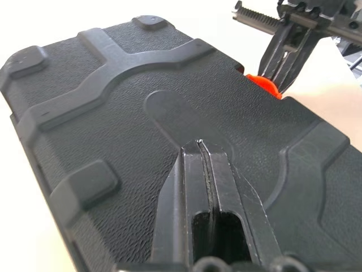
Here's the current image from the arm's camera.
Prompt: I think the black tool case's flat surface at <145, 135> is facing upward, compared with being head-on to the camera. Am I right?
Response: yep

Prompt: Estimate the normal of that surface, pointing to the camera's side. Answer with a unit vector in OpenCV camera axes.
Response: [0.07, -0.57, -0.82]

